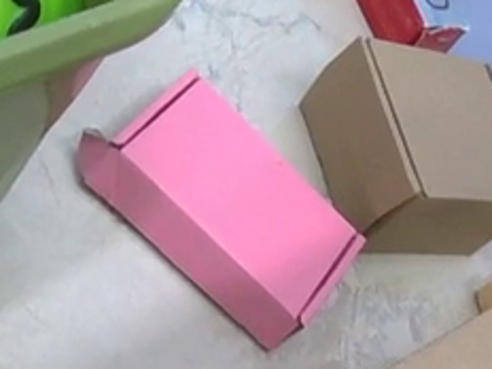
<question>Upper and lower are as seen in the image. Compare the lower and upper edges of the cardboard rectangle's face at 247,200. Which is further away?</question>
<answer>Upper.</answer>
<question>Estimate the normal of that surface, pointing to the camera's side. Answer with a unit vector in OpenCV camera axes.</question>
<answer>(0.53, -0.53, -0.67)</answer>
